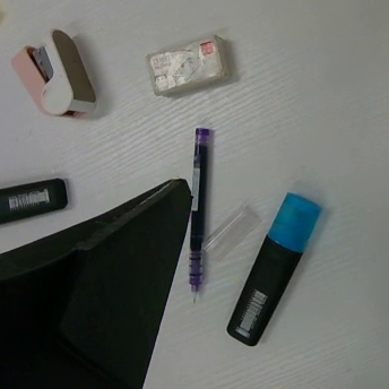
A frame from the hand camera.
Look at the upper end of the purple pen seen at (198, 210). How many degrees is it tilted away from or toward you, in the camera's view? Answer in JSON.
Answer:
{"direction": "toward", "degrees": 9}
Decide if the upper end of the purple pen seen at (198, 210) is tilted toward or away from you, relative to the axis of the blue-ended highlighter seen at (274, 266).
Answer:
Away
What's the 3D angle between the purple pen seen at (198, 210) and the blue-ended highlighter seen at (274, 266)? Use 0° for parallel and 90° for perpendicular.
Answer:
22 degrees
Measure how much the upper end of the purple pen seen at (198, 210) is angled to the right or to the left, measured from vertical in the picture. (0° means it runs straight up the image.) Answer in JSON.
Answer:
{"direction": "right", "degrees": 3}
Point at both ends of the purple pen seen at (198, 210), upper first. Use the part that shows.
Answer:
(203, 128) and (194, 297)
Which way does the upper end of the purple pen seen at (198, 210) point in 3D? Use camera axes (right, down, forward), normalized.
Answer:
[0.03, -0.99, -0.12]
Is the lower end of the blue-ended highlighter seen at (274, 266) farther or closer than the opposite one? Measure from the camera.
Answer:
Farther
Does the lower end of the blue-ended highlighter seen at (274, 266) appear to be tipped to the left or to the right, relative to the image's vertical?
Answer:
Left
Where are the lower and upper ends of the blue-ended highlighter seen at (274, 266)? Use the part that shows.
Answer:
(239, 340) and (305, 199)
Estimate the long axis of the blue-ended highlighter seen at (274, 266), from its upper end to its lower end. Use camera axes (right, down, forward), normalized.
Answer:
[-0.38, 0.88, 0.28]
